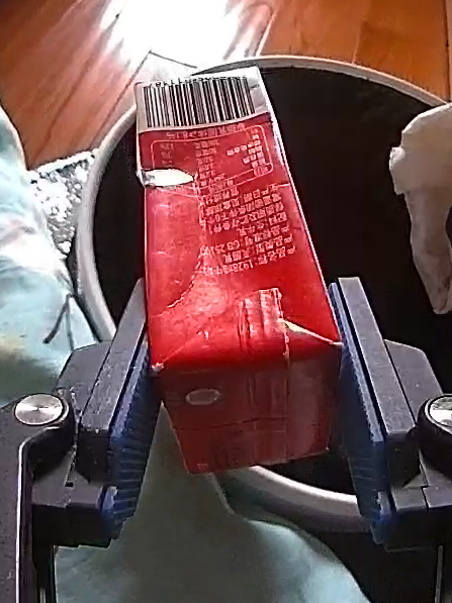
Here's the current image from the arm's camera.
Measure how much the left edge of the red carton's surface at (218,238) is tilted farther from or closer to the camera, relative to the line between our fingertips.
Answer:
farther by 5 deg
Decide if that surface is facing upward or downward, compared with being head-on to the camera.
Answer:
up
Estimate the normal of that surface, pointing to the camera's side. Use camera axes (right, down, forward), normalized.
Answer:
(-0.09, -0.54, -0.84)
